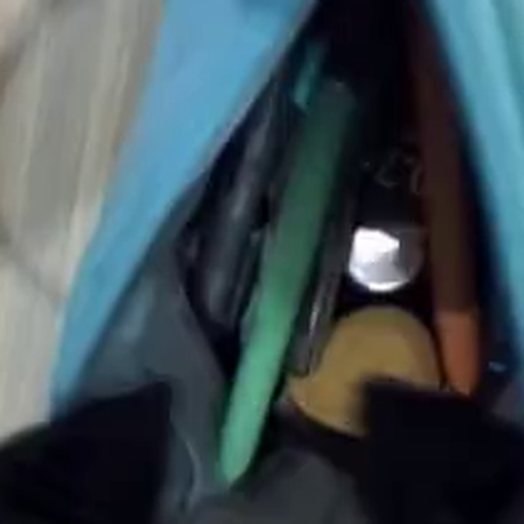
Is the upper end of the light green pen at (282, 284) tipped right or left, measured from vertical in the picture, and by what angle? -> 15 degrees right
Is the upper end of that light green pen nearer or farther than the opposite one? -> nearer
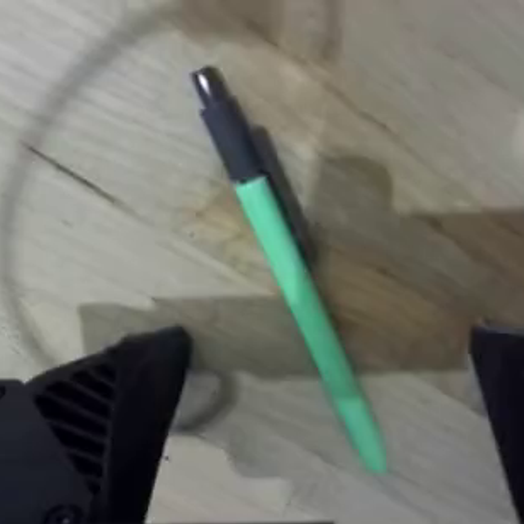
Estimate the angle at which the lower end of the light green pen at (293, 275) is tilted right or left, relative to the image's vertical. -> 24 degrees right
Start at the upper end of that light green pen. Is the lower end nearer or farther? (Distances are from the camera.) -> farther
